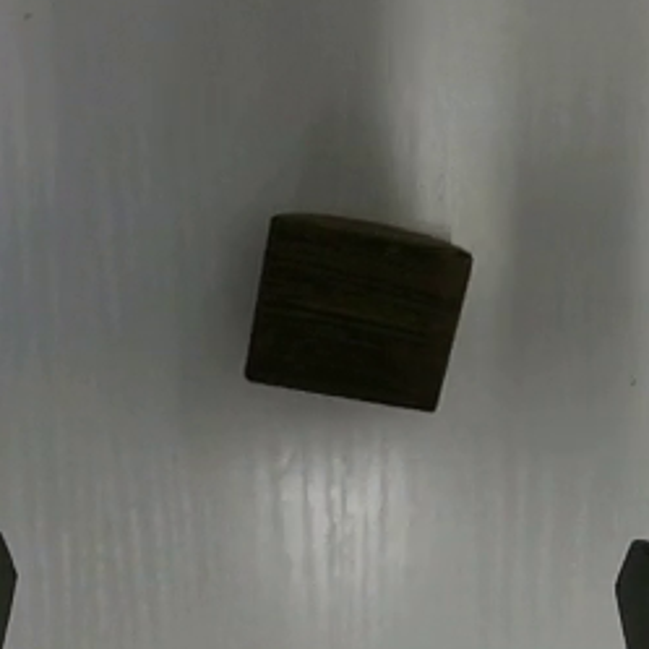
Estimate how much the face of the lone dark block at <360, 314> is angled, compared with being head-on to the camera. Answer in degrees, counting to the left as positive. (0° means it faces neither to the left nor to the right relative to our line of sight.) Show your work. Normal (right, down, forward): x=0.04, y=0.20, z=-0.98
Result: -5
